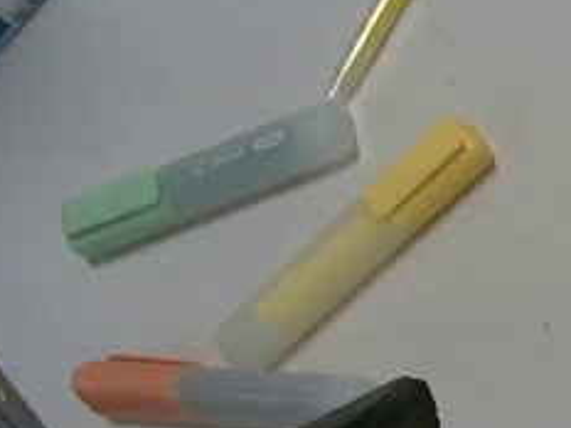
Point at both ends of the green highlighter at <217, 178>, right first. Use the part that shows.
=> <354, 124> and <65, 238>
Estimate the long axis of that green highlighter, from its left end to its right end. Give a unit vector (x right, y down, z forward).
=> [0.83, -0.36, -0.43]
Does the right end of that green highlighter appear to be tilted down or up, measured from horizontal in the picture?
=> up
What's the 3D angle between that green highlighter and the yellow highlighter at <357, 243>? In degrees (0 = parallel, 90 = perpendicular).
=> 23 degrees
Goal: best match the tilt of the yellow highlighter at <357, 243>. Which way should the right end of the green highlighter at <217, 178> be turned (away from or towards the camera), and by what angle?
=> turn it 11 degrees away from the camera
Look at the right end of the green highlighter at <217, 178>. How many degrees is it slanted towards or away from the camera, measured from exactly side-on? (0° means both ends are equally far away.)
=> 28 degrees towards the camera
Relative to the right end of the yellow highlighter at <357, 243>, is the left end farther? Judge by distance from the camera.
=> yes
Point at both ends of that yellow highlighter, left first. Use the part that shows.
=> <229, 361> and <477, 132>
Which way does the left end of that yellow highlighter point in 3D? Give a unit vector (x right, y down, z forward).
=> [-0.68, 0.68, 0.27]
